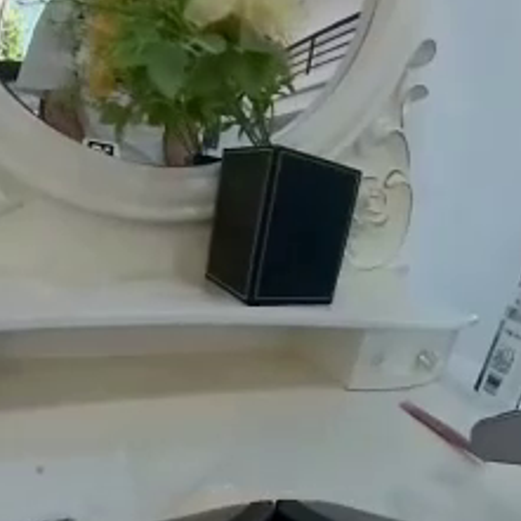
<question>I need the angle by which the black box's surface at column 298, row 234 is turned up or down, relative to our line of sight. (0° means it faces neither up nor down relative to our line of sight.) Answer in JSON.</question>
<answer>{"direction": "down", "degrees": 13}</answer>
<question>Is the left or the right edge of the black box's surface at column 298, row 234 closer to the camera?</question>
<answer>the left edge</answer>
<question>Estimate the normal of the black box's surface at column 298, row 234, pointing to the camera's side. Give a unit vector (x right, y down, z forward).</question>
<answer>[0.49, 0.23, -0.84]</answer>
